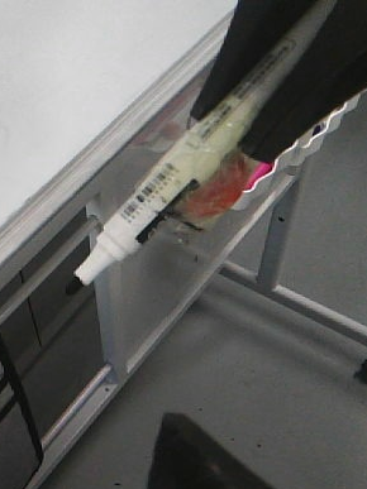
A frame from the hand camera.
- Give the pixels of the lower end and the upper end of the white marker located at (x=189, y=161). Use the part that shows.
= (x=70, y=293) and (x=334, y=0)
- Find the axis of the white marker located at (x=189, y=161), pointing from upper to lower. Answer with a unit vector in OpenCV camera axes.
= x=-0.67, y=0.75, z=0.00
